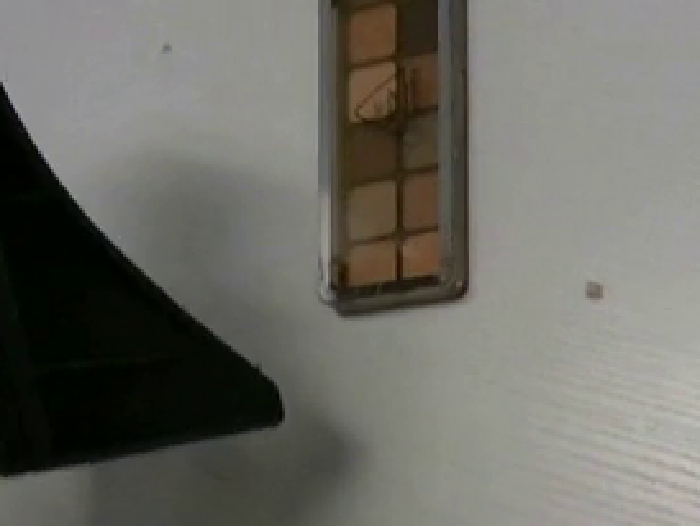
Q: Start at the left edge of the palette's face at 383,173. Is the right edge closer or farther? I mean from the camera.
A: Closer
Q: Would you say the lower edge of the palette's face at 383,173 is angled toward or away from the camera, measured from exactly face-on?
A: Toward the camera
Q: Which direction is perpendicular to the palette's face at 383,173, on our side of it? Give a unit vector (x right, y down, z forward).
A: [-0.57, -0.32, -0.76]
